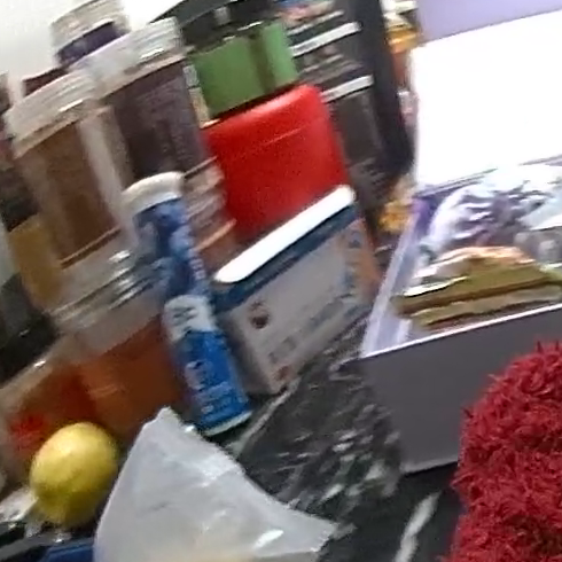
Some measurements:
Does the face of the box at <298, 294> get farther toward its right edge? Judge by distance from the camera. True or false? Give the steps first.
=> Normal (right, down, forward): x=0.62, y=-0.04, z=-0.79
Result: True
